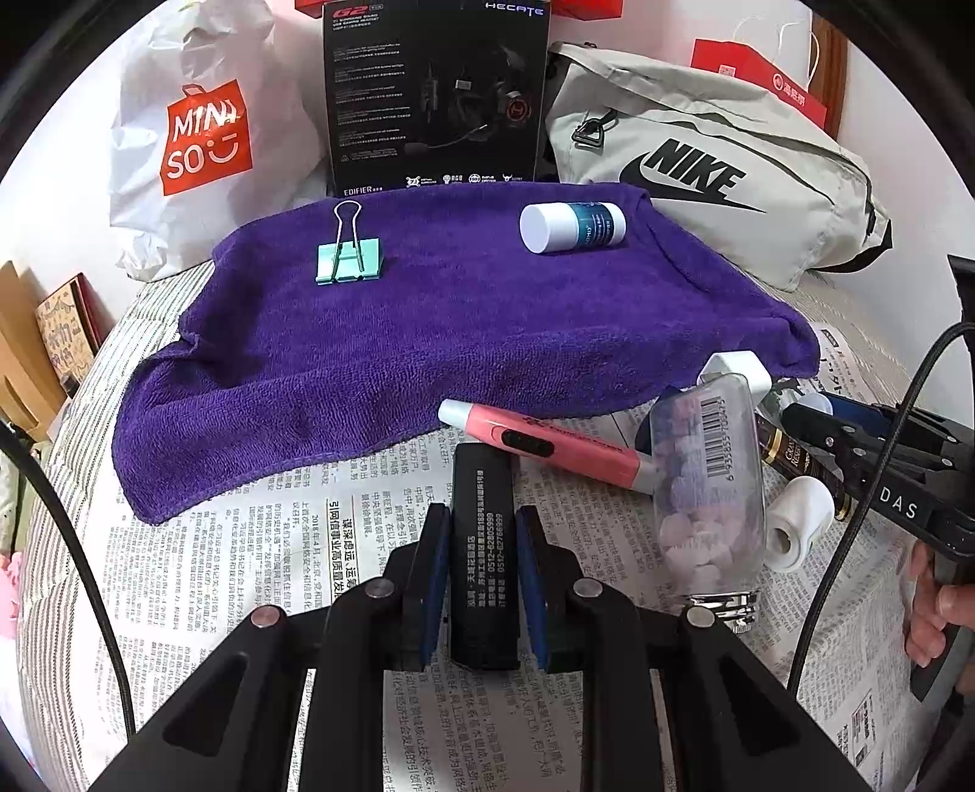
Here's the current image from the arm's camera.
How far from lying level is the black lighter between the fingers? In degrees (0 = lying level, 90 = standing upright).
1°
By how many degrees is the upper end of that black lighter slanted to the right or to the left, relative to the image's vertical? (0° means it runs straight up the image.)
1° to the left
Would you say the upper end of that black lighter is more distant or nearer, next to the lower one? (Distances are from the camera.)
more distant
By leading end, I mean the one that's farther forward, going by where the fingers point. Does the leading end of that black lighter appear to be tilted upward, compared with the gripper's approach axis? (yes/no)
yes
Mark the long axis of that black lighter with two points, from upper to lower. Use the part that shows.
x=481, y=442 and x=484, y=670
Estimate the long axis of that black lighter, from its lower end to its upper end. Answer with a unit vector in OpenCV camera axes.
[-0.02, -0.78, 0.63]
